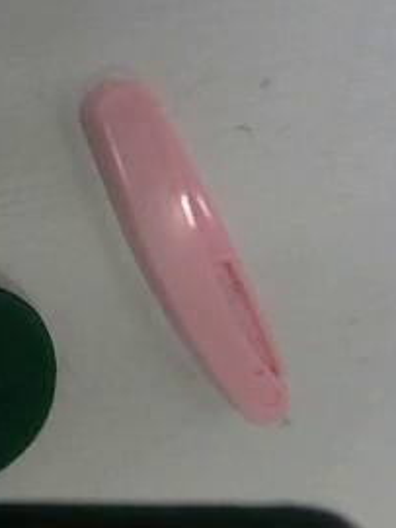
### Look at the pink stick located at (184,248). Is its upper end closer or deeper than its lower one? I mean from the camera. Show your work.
Ends: upper (102,82); lower (271,425)
Axis, lower to upper (right, down, forward): (-0.37, -0.83, -0.40)
Result: Closer

